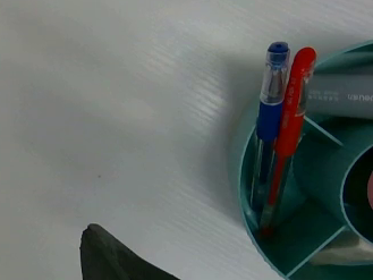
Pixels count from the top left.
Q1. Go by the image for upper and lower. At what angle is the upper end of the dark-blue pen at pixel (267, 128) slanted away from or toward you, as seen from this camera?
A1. 51° toward.

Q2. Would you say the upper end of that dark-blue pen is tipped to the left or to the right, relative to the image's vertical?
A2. Right.

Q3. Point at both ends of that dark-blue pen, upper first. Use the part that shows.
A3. (280, 42) and (255, 211)

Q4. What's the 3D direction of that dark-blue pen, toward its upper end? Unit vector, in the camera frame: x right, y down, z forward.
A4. x=-0.04, y=-0.64, z=-0.77

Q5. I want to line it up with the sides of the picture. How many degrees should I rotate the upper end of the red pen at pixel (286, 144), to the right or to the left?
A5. Turn it 12° left.

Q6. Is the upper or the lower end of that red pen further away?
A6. Lower.

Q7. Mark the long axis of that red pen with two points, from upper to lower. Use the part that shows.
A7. (307, 47) and (266, 235)

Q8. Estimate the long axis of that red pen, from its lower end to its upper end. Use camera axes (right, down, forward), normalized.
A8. x=-0.02, y=-0.69, z=-0.72

